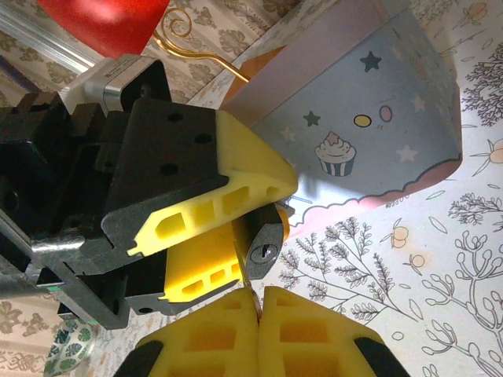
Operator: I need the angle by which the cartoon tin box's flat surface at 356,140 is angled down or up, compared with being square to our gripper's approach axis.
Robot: down by 7°
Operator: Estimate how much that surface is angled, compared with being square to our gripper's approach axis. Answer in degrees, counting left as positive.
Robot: 15
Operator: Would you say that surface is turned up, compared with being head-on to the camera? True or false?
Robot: false
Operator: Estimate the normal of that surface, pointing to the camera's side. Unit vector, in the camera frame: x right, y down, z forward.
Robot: (-0.26, 0.52, -0.81)
